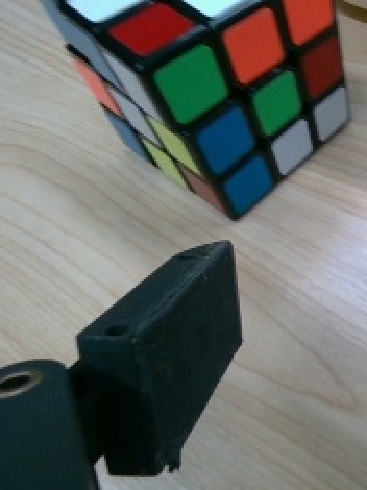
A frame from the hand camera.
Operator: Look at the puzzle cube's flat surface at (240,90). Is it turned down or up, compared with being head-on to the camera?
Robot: down
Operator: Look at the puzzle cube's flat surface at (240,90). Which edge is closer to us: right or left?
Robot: the left edge
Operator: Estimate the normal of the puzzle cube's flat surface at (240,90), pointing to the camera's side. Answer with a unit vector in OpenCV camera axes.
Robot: x=0.53, y=0.53, z=-0.66
